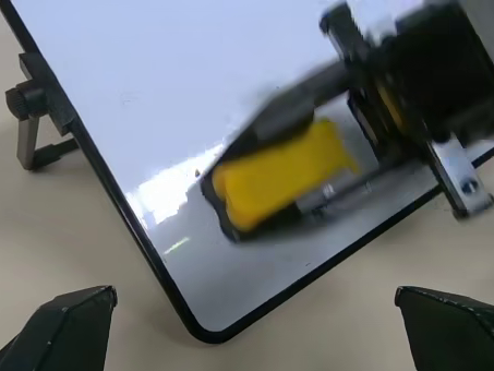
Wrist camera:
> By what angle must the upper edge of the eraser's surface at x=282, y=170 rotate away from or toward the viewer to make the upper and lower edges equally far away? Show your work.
Normal (right, down, forward): [0.15, -0.38, -0.91]
Result: turn it toward the viewer by 25°
